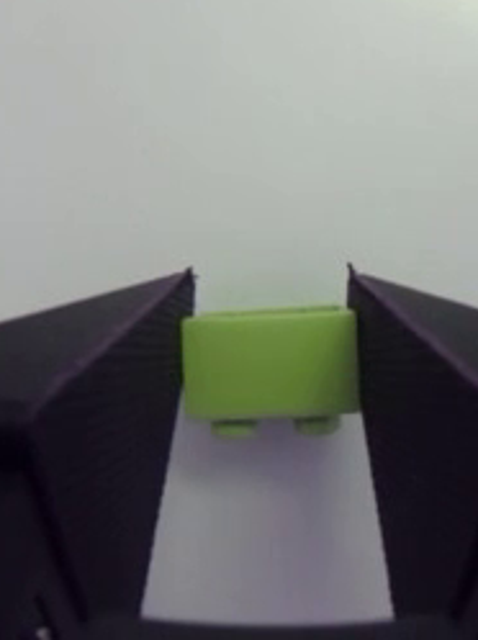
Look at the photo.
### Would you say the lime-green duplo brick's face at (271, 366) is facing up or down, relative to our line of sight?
Down

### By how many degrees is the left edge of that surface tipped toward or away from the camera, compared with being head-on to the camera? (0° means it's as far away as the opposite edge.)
3 degrees away

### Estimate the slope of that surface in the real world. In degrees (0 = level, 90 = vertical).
8 degrees

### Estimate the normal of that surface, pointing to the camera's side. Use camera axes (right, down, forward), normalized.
(-0.11, 0.20, -0.97)

